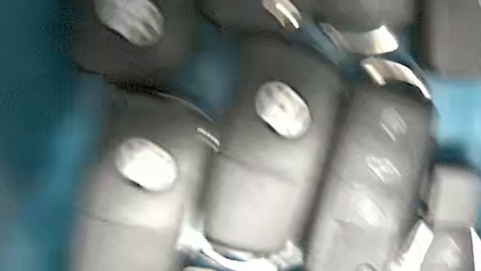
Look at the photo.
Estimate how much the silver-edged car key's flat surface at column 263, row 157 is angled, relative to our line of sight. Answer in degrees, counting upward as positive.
-11
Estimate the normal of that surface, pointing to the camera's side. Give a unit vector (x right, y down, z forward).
[0.01, 0.15, -0.99]
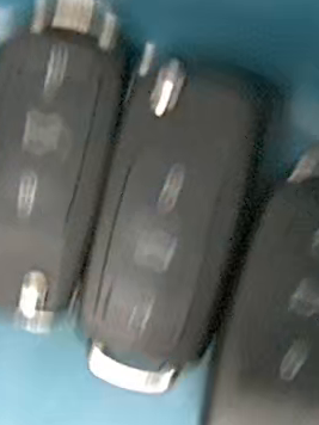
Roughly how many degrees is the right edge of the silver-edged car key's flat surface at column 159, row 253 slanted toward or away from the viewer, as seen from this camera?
7 degrees toward the viewer
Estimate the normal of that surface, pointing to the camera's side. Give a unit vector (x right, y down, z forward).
[-0.13, -0.05, -0.99]
